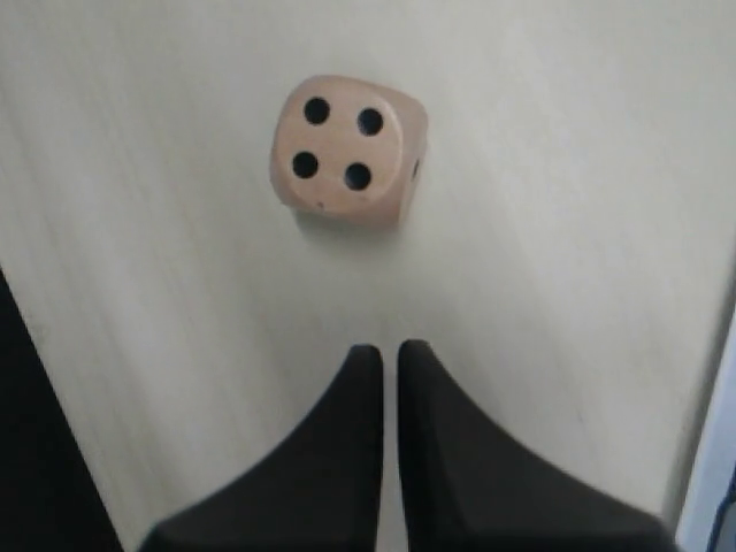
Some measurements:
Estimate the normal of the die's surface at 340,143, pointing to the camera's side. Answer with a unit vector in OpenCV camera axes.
x=-0.15, y=0.03, z=-0.99
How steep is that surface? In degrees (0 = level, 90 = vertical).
2 deg
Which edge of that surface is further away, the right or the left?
the left edge
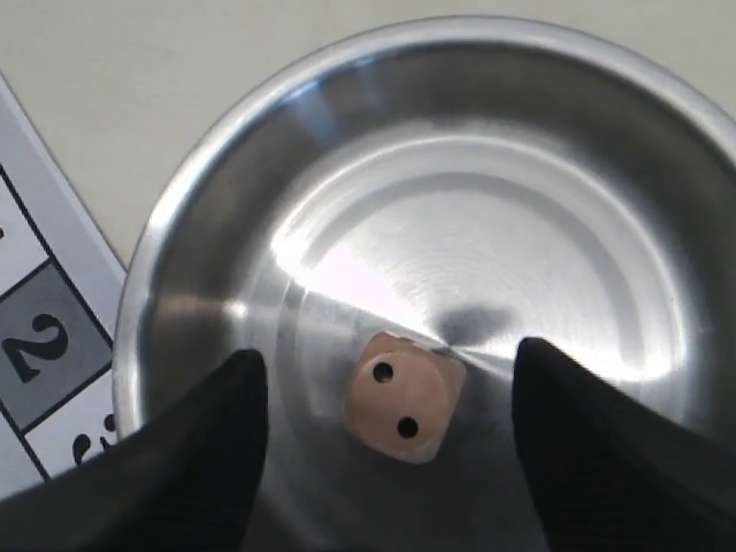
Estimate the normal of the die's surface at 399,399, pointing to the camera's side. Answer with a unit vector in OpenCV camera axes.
x=-0.17, y=-0.15, z=-0.97
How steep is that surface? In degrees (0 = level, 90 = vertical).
2 deg
